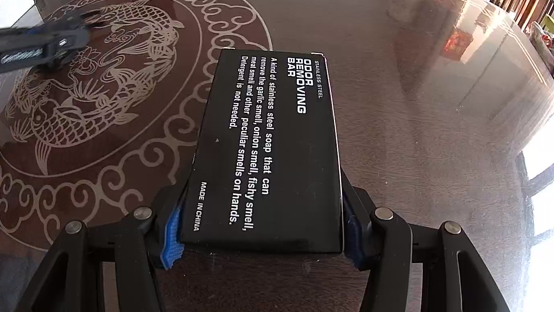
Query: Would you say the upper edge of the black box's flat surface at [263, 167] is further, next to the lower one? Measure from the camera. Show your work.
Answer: Normal (right, down, forward): [0.09, -0.47, -0.88]
Result: yes
